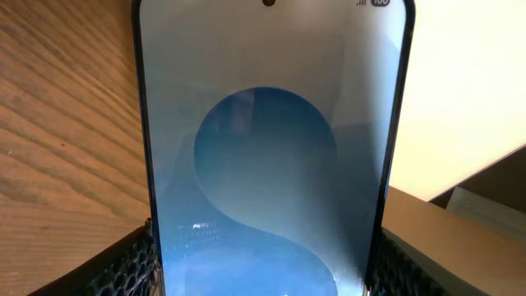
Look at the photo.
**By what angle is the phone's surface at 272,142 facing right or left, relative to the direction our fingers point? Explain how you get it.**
Normal (right, down, forward): x=-0.05, y=0.29, z=-0.96
Fingers: x=0.01, y=-0.44, z=0.90
Result: 3° left

